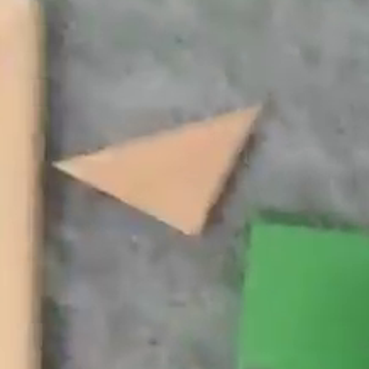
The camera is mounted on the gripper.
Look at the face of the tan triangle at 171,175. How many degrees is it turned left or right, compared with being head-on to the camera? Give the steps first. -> Normal (right, down, forward): (-0.03, -0.17, -0.98)
Result: 3 deg left
